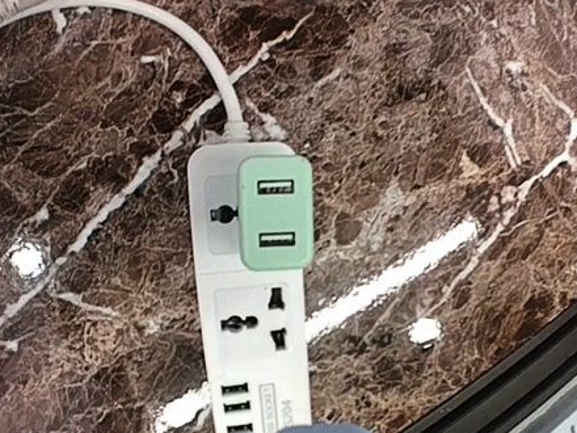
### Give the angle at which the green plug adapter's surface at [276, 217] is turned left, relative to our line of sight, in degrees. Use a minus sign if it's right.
-5

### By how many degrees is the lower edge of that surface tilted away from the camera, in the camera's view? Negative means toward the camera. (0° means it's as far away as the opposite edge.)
2

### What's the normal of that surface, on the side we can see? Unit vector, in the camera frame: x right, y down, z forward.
x=0.11, y=0.03, z=-0.99

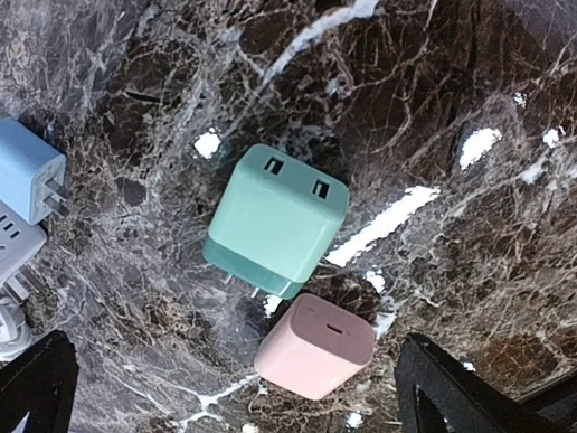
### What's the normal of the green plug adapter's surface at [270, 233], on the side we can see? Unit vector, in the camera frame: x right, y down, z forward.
x=-0.21, y=0.47, z=-0.86

